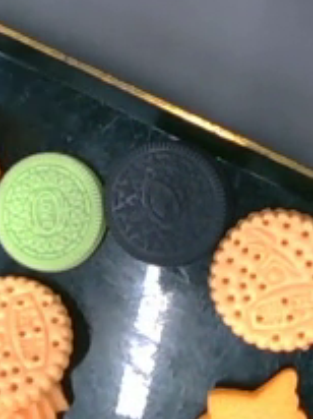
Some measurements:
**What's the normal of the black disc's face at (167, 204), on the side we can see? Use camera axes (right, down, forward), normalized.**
[-0.21, 0.04, -0.98]

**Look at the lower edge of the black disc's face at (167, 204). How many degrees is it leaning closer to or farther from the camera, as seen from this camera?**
2° farther from the camera

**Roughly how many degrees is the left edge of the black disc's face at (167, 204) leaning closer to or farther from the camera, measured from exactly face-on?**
11° farther from the camera

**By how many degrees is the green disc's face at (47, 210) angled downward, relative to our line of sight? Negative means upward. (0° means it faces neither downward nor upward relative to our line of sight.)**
1

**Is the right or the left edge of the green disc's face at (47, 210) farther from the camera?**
the left edge

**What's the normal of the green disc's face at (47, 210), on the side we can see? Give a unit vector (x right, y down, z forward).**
[-0.22, 0.02, -0.98]

